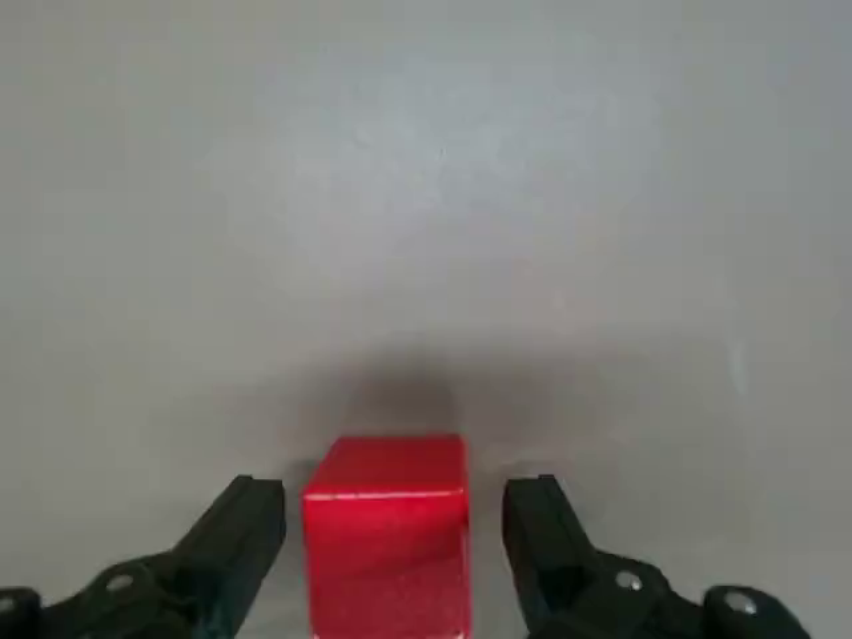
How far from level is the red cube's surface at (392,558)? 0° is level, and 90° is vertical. 2°
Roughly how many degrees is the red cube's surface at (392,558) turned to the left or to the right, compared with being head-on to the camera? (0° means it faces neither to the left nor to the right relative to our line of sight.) to the left by 5°
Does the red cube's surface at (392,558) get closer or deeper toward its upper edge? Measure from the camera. closer
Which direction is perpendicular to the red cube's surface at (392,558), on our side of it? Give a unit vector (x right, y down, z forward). [-0.02, 0.08, -1.00]
